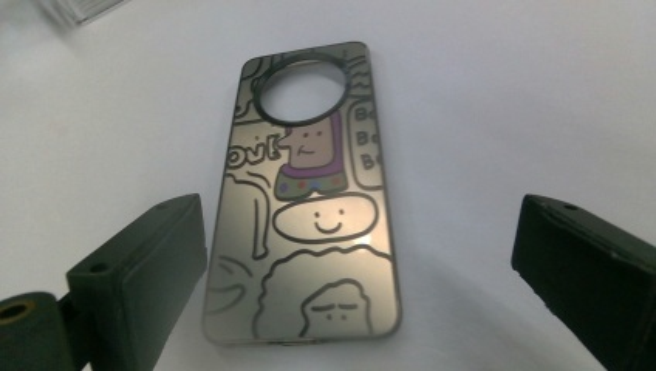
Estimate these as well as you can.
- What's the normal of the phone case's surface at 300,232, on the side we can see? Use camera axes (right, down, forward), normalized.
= [-0.16, -0.47, -0.87]
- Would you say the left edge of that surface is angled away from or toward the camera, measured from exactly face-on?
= away
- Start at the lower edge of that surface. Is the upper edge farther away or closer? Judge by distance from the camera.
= farther away
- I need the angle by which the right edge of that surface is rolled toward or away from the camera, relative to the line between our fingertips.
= toward by 10 deg
